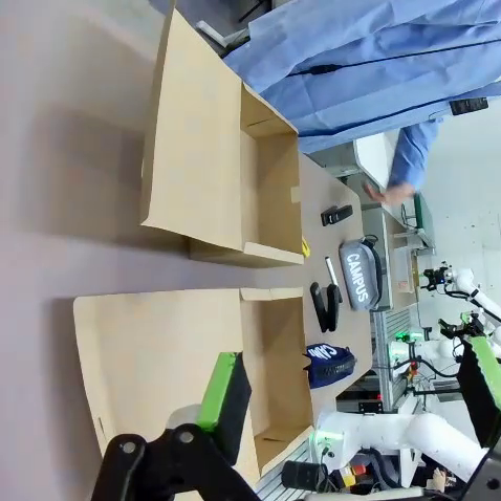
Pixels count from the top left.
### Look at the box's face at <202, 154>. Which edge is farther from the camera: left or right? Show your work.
Normal (right, down, forward): x=0.92, y=-0.10, z=-0.38
Result: right

